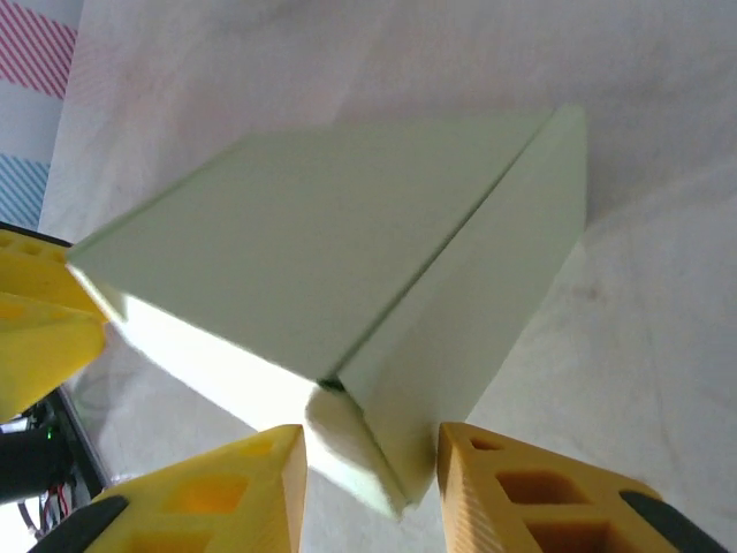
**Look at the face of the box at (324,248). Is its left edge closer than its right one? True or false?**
False.

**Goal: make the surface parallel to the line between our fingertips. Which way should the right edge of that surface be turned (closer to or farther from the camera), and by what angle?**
Turn it 19° farther from the camera.

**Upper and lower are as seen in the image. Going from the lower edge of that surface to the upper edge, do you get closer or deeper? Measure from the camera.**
Deeper.

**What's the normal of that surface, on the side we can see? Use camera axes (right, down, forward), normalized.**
[-0.33, -0.74, -0.59]

